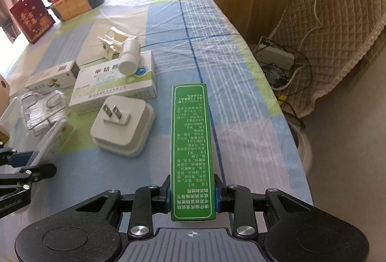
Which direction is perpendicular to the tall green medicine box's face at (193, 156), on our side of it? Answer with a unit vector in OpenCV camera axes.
x=-0.02, y=-0.44, z=-0.90
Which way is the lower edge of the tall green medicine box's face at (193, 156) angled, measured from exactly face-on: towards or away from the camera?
Towards the camera
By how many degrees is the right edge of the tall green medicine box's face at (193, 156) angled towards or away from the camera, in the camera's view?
1° towards the camera
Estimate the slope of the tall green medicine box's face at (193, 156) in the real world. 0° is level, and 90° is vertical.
1°
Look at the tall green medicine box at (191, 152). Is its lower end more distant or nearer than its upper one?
Nearer
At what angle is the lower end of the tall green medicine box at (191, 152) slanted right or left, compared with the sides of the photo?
1° right
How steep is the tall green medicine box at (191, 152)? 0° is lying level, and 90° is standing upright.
1°
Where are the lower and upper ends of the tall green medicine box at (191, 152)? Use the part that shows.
(193, 221) and (189, 83)
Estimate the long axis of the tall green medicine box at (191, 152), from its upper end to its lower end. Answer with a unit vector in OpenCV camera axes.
x=0.03, y=0.90, z=-0.44
